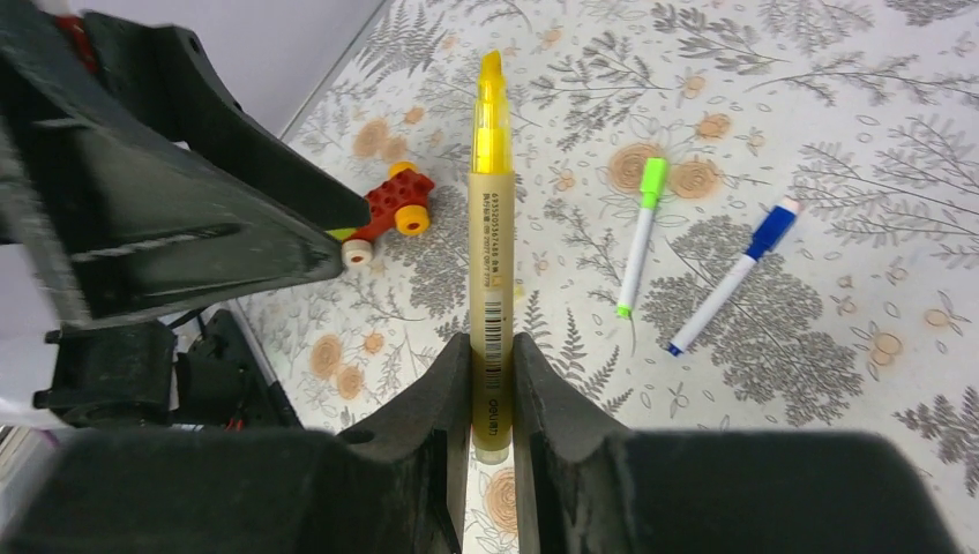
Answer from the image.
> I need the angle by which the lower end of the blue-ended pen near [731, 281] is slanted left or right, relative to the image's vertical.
39 deg left
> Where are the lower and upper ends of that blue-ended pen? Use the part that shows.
[672, 354] and [795, 201]
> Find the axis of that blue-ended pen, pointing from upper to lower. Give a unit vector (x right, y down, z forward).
x=-0.59, y=0.80, z=0.12
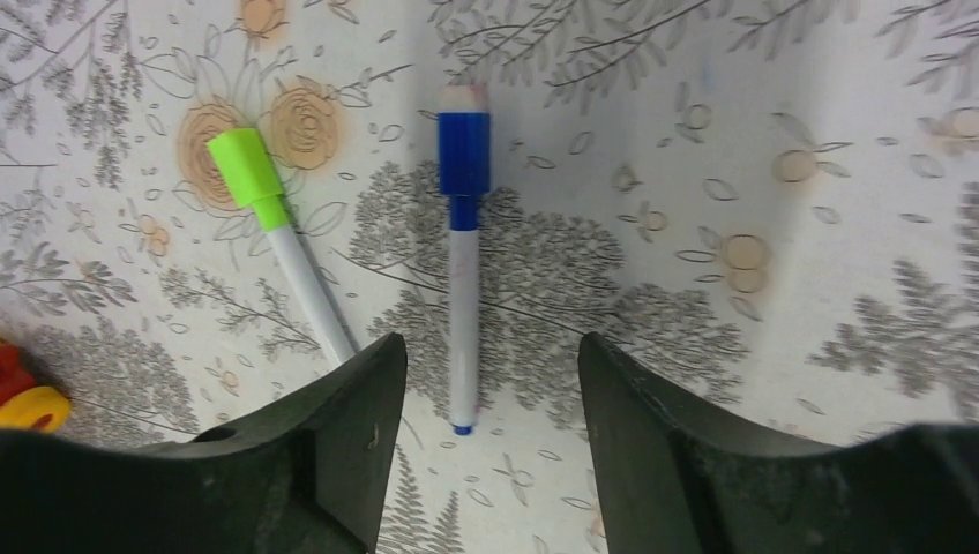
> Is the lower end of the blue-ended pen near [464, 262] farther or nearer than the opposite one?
farther
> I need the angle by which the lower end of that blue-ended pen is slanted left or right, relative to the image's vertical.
0 deg
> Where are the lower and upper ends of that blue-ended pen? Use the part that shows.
[464, 434] and [465, 85]
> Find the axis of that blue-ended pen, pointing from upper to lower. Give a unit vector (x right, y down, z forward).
x=-0.02, y=0.94, z=0.34
